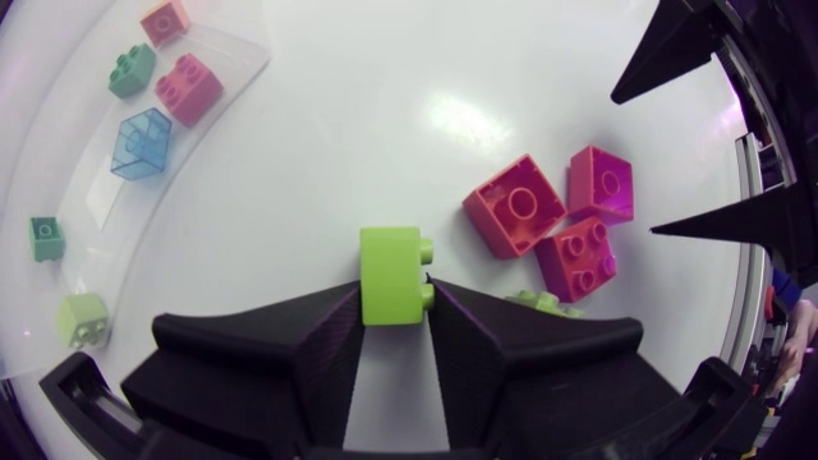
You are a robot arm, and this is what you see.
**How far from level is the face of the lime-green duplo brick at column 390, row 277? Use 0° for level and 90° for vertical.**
6 degrees.

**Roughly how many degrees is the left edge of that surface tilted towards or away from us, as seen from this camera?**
2 degrees towards us.

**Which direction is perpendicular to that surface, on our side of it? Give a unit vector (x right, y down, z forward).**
x=0.09, y=-0.04, z=-1.00

